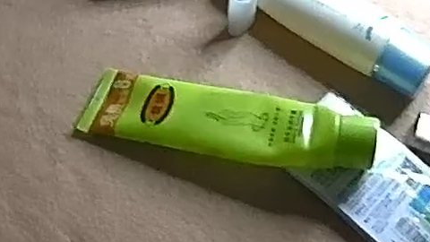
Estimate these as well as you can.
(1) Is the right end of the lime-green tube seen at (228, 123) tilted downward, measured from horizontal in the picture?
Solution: Yes.
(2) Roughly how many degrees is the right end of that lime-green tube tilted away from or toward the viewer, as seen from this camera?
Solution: Toward by 14°.
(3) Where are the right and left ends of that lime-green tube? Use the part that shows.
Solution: (375, 150) and (80, 94)
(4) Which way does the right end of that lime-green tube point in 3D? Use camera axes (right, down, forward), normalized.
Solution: [0.95, 0.18, -0.24]
